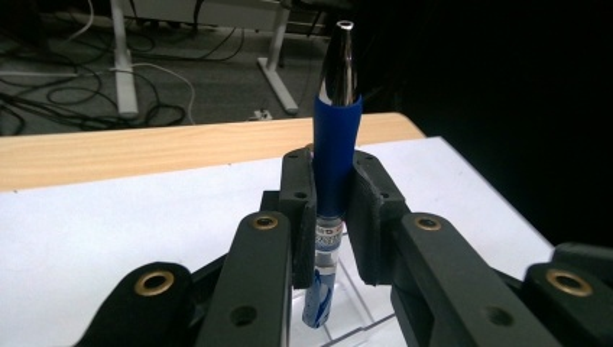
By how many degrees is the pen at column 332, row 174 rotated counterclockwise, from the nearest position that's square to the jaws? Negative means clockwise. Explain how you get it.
Ends: lower column 321, row 327; upper column 343, row 20
Axis, upper to lower (right, down, forward): (-0.02, 0.86, 0.51)
Fingers: (0.00, -0.30, 0.95)
Result: -1

